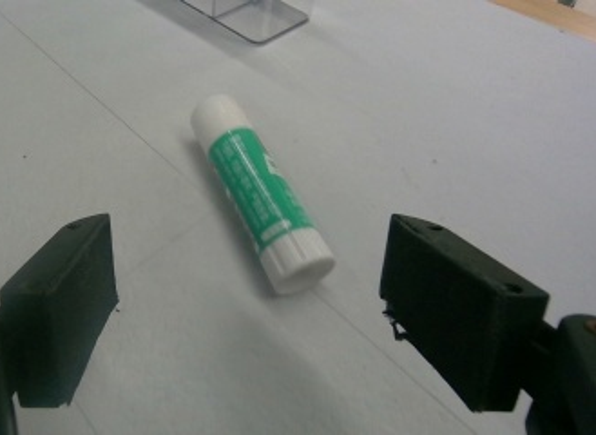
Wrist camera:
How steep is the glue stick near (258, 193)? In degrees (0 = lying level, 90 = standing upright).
1°
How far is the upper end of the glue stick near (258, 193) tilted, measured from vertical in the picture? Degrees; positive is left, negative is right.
29
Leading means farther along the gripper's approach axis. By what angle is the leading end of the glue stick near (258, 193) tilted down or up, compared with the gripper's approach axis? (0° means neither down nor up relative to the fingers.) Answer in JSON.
{"direction": "up", "degrees": 40}
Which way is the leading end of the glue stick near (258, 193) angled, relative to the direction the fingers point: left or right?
left
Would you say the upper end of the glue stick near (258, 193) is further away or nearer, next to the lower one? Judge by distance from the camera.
further away
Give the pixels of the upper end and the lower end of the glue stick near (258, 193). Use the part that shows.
(206, 98) and (309, 287)
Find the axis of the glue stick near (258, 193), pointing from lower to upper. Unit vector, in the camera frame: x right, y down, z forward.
[-0.45, -0.79, 0.41]
